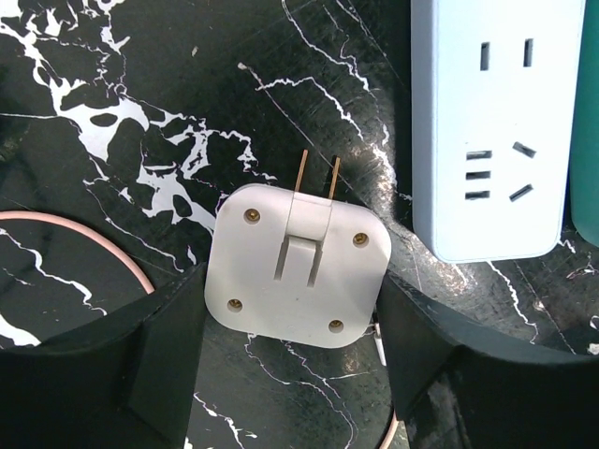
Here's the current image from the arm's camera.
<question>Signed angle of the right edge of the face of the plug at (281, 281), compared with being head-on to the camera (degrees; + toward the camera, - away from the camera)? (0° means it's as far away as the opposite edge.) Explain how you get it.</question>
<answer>Normal (right, down, forward): (0.00, 0.28, -0.96)
Result: 3</answer>
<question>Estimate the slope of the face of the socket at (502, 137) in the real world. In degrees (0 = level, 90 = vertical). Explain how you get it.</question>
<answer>Normal (right, down, forward): (-0.01, 0.26, -0.97)
Up: (0.00, 0.25, -0.97)
Result: 1 degree</answer>
